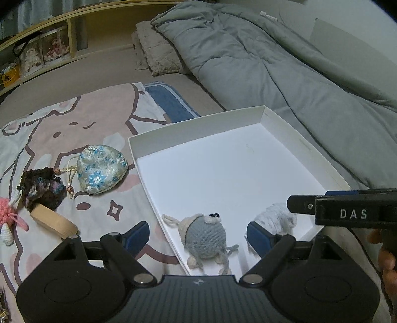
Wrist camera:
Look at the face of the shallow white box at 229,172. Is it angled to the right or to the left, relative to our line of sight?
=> to the right
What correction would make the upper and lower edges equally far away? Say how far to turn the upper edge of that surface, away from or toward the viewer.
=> turn it 41° toward the viewer
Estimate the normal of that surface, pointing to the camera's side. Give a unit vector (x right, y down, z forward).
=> [0.09, -0.68, -0.73]
